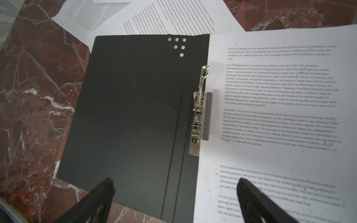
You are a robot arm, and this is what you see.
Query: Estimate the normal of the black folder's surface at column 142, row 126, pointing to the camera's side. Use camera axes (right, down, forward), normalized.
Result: [-0.20, -0.19, -0.96]
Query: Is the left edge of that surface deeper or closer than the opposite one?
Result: deeper
